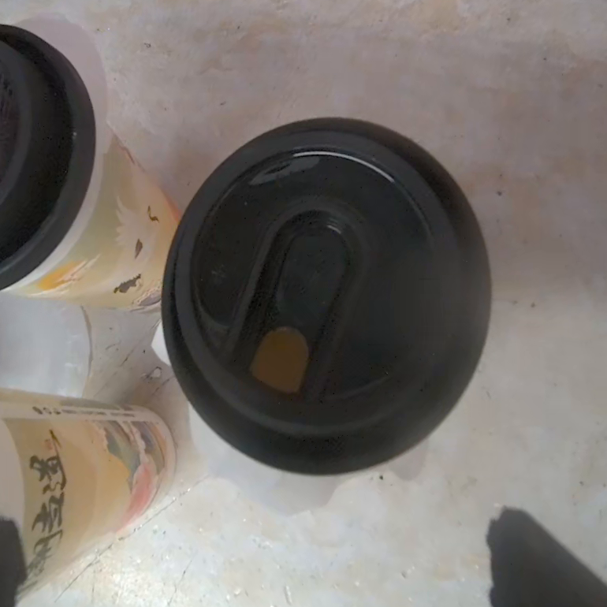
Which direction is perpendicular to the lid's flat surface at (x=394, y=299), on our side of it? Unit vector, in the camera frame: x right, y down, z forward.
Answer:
[-0.09, -0.15, -0.99]
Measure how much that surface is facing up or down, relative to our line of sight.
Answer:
Up by 9°
